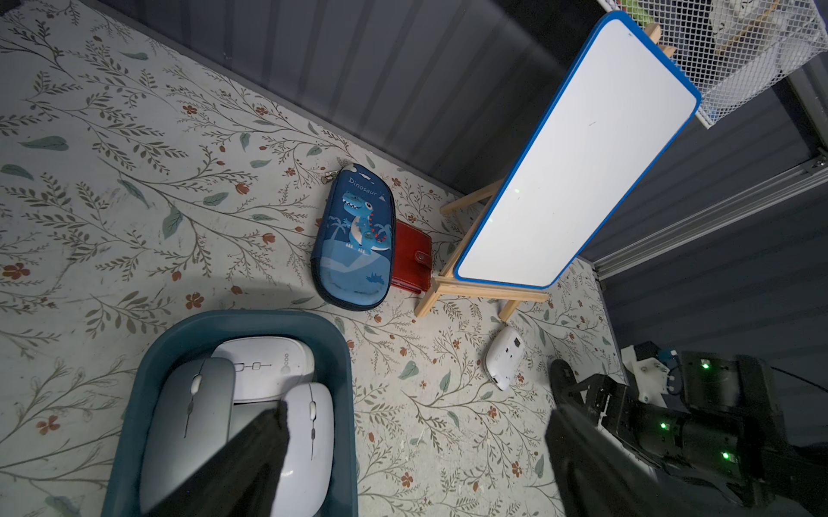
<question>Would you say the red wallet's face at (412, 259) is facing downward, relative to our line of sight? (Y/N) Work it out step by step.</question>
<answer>Normal (right, down, forward): (0.54, -0.43, -0.73)
Result: N</answer>
